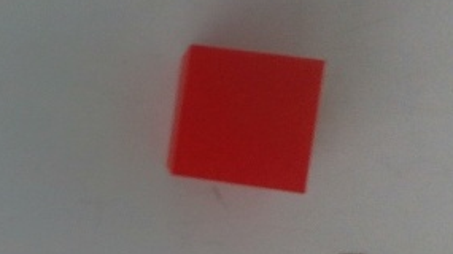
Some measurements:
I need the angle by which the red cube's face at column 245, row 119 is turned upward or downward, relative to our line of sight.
Up by 1 degree.
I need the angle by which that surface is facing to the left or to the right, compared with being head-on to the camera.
Right by 8 degrees.
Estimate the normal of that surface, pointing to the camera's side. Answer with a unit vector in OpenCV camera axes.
x=0.12, y=-0.01, z=-0.99
